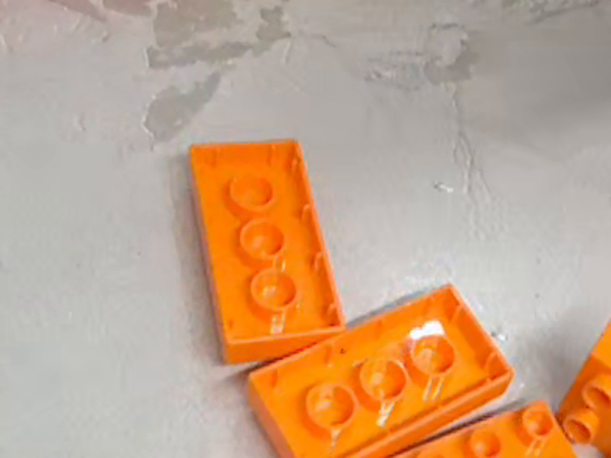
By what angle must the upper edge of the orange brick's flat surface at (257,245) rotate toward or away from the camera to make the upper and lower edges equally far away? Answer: turn it toward the camera by 37°
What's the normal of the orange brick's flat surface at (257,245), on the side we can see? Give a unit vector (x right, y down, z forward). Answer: x=0.12, y=-0.61, z=-0.79
